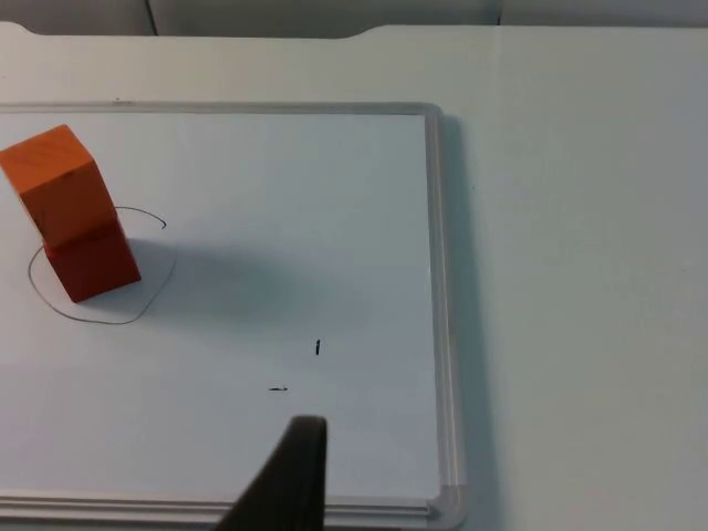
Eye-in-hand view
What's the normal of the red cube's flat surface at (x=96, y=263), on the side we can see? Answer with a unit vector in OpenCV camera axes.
x=0.49, y=0.62, z=-0.62
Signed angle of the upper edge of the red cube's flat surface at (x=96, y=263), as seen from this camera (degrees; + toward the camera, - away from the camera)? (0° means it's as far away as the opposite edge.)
39
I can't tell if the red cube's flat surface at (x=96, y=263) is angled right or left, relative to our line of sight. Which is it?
right
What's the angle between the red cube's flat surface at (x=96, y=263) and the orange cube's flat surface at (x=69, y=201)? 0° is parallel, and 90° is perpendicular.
4°
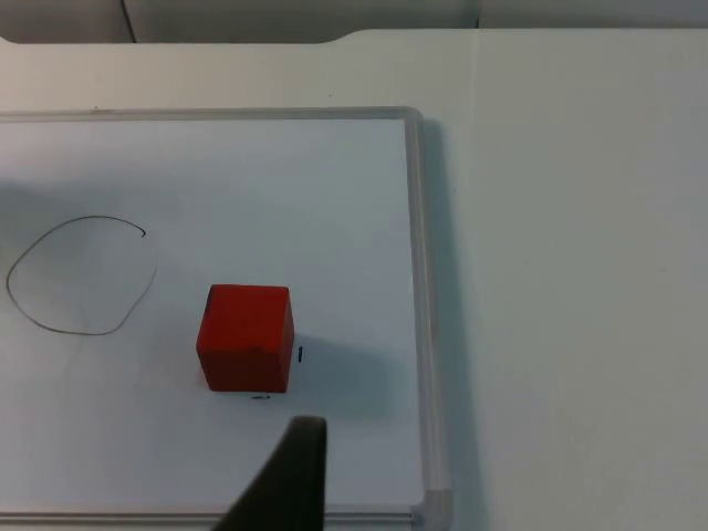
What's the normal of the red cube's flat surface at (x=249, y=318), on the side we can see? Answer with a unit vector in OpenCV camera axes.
x=-0.02, y=-0.66, z=-0.75
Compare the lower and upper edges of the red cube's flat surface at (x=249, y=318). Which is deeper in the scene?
the upper edge
